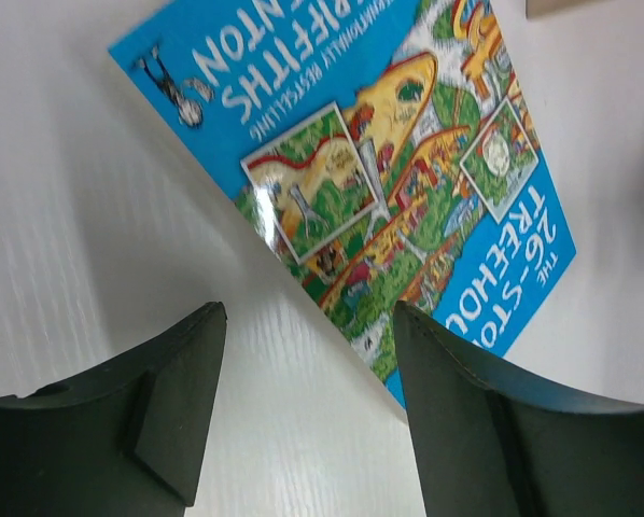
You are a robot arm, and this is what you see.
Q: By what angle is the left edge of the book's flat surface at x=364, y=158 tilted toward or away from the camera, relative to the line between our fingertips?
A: Toward the camera by 30°
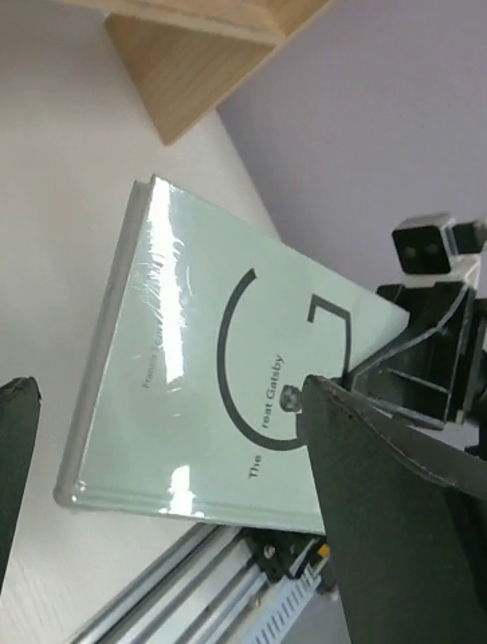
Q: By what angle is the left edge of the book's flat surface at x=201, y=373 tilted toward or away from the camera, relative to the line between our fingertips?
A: Toward the camera by 35°
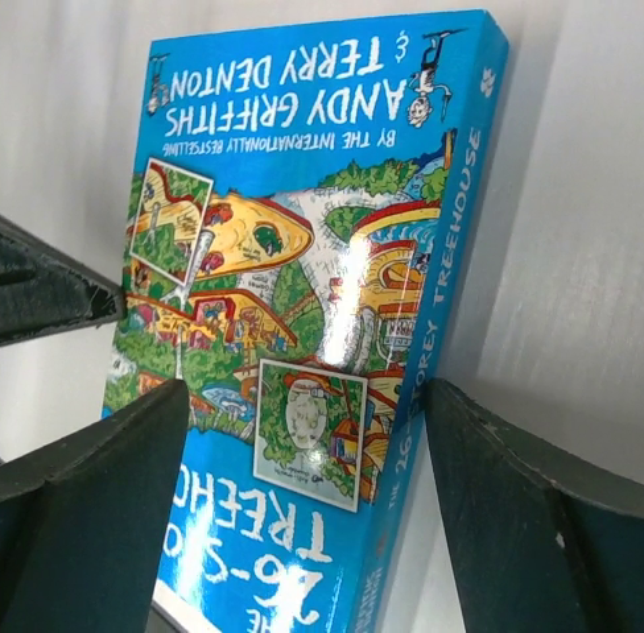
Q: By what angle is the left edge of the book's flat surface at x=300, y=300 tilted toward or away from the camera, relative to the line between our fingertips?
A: Away from the camera by 35°
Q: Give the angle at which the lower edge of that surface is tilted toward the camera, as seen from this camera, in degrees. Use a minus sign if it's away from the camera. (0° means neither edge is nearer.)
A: 2
